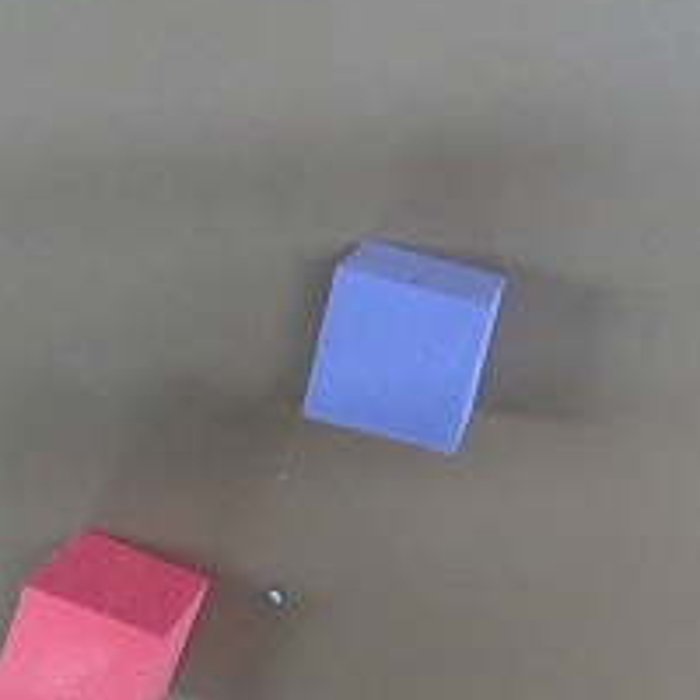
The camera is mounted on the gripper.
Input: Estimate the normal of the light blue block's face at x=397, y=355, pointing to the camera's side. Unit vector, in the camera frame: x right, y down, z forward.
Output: [-0.22, 0.23, -0.95]
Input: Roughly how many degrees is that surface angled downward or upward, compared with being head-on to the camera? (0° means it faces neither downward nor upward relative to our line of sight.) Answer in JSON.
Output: {"direction": "down", "degrees": 14}
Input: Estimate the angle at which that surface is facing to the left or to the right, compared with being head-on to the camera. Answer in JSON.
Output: {"direction": "left", "degrees": 11}
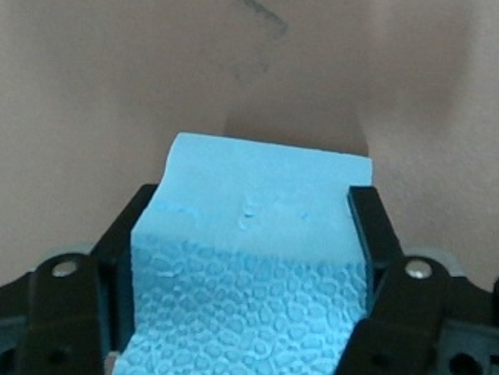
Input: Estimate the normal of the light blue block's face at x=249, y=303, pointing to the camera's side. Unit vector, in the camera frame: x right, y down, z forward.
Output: [-0.09, 0.35, -0.93]
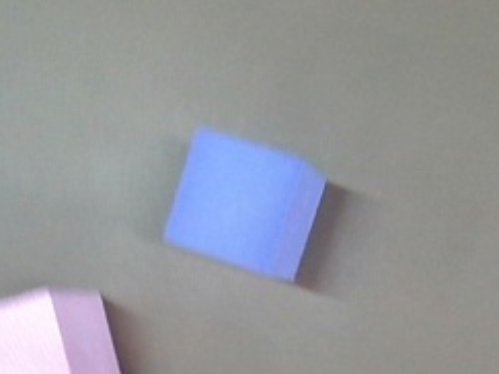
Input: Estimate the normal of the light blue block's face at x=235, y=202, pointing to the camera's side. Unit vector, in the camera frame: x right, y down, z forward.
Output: [-0.26, -0.15, -0.96]
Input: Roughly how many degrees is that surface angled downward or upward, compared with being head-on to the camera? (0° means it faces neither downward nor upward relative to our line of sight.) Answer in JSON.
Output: {"direction": "up", "degrees": 8}
